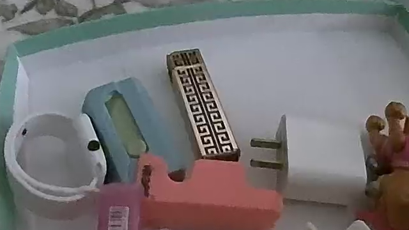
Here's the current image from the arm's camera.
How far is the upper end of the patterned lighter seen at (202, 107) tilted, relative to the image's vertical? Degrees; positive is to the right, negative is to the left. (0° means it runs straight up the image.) -21
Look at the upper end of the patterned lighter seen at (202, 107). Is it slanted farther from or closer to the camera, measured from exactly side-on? Farther
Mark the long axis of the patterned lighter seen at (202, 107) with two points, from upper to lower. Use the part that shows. (179, 49) and (224, 167)
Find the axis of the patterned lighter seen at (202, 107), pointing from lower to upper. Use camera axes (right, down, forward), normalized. [-0.28, -0.76, 0.58]
